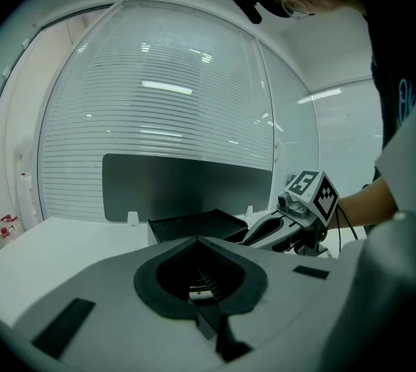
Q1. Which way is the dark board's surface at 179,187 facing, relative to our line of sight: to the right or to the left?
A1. right

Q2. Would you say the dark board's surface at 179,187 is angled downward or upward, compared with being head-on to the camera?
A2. down

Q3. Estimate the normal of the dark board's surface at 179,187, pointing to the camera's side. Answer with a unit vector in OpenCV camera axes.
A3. [0.44, 0.16, -0.88]

